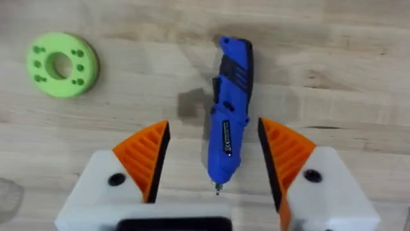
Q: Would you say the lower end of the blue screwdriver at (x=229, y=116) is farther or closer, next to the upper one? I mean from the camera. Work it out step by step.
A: Ends: lower (x=219, y=195); upper (x=240, y=38)
Axis, upper to lower (right, down, forward): (-0.12, 0.98, 0.15)
Result: Farther.
